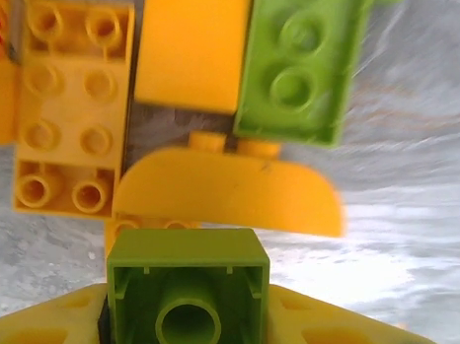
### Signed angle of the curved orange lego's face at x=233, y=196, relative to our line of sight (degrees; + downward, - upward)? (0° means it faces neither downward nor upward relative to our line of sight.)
10

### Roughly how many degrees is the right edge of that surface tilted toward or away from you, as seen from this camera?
away by 8 deg

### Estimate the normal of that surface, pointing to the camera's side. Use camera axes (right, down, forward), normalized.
(0.13, 0.11, -0.99)

